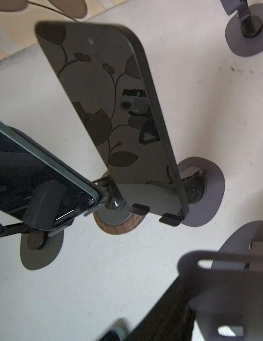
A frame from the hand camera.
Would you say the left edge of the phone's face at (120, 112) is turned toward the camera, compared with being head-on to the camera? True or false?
false
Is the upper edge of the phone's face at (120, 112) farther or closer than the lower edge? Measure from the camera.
closer
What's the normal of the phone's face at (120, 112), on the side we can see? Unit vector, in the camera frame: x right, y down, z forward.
[-0.60, 0.59, -0.54]
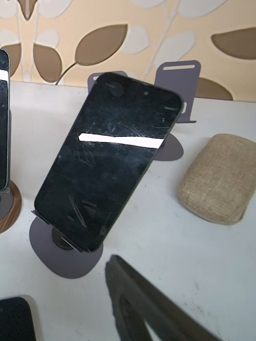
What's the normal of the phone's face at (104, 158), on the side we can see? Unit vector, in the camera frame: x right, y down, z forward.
[-0.03, 0.01, -1.00]
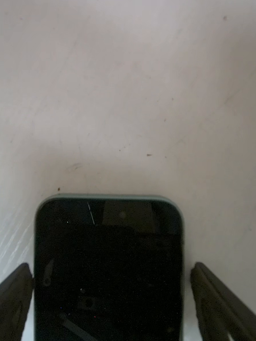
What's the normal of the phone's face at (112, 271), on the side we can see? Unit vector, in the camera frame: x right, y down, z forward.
[0.05, 0.00, -1.00]
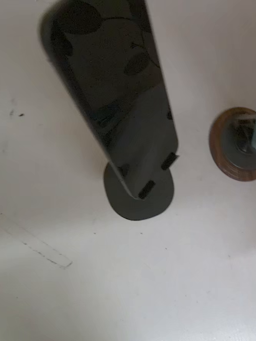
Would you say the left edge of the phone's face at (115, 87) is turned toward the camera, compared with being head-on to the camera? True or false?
true
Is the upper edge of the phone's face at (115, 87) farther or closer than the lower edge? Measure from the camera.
closer
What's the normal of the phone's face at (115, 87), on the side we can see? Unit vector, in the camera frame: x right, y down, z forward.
[0.69, 0.37, -0.63]
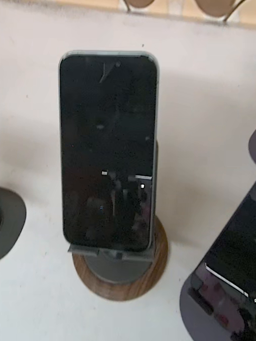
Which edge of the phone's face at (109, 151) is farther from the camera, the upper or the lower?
lower
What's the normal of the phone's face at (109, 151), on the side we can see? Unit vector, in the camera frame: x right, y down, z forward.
[-0.05, 0.40, -0.92]
